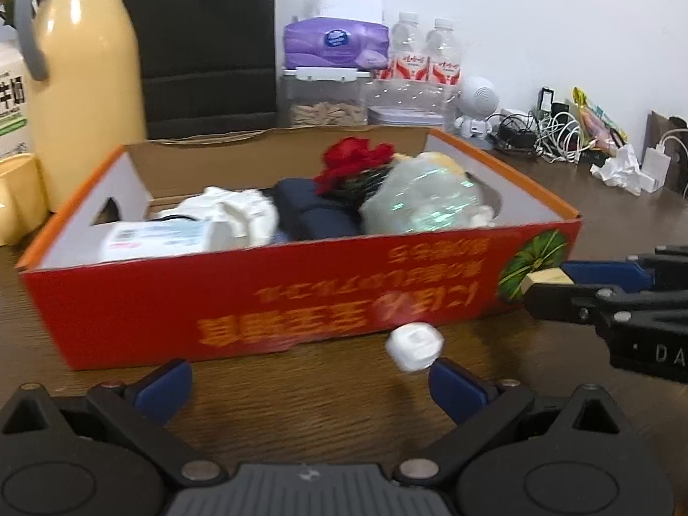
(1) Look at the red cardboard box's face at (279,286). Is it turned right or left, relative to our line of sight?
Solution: right
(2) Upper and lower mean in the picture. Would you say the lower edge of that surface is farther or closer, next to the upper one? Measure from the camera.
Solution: farther
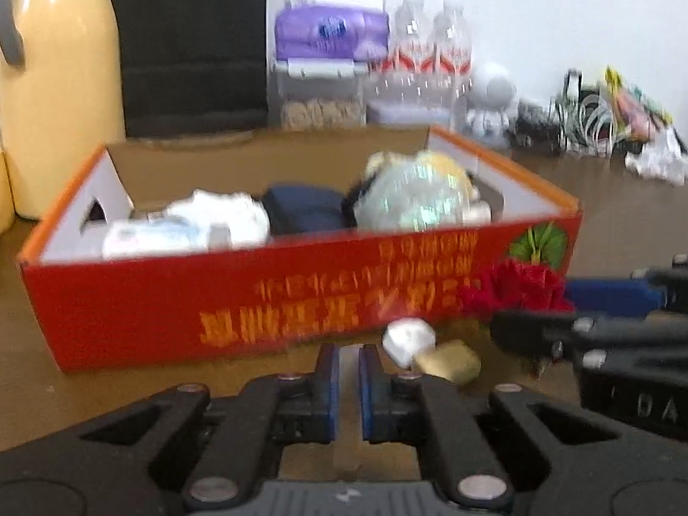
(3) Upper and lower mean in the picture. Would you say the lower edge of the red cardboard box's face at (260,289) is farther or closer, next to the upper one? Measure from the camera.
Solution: farther
